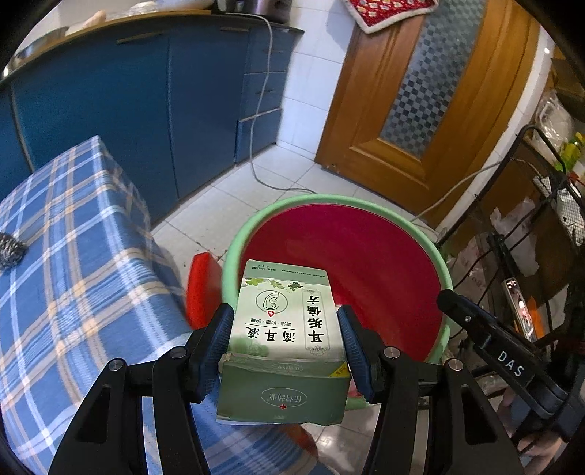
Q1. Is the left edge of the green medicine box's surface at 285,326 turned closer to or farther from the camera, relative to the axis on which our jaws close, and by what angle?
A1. Closer to the camera by 6°.

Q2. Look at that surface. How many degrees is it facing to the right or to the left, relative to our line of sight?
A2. To the right by 8°.

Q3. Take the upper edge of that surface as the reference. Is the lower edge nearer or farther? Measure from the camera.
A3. Nearer.

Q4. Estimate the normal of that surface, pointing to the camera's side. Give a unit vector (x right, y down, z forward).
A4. x=0.13, y=-0.84, z=-0.52

